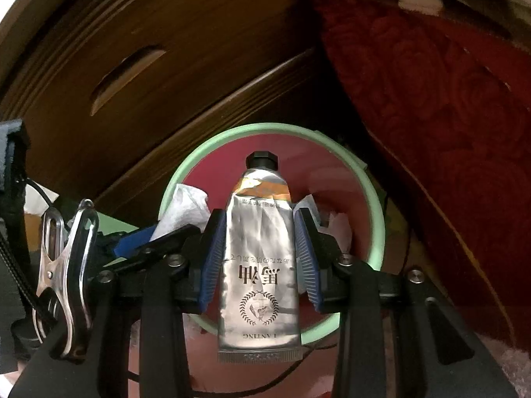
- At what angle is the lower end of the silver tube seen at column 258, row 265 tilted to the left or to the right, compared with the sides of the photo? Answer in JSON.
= {"direction": "left", "degrees": 1}
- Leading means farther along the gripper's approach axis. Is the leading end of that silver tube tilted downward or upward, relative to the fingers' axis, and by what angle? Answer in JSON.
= {"direction": "up", "degrees": 38}
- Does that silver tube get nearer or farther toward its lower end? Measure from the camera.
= nearer
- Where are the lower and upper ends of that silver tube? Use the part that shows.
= column 256, row 360 and column 261, row 168
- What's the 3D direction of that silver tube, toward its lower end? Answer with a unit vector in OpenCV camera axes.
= (-0.01, 0.89, -0.45)
